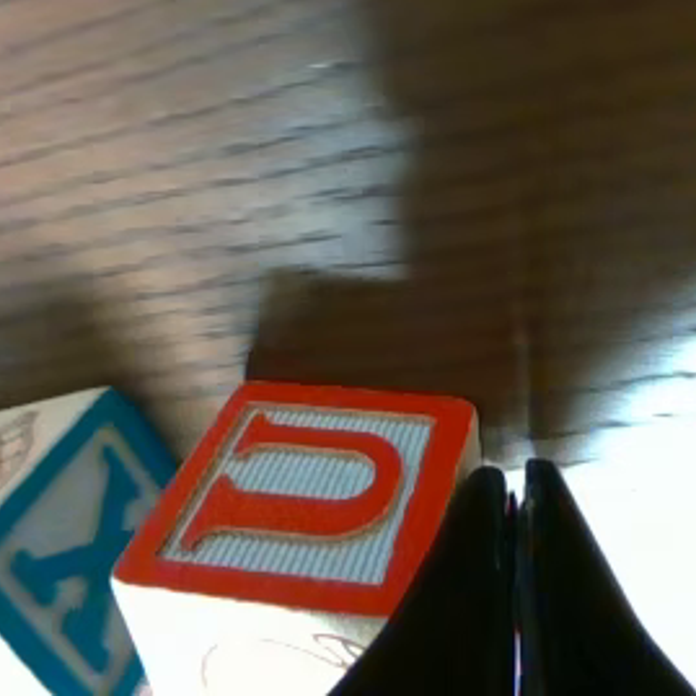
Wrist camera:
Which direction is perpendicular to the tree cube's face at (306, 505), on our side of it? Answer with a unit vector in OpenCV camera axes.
[-0.15, -0.73, -0.67]
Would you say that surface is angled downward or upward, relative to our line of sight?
up
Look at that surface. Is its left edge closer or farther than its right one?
farther
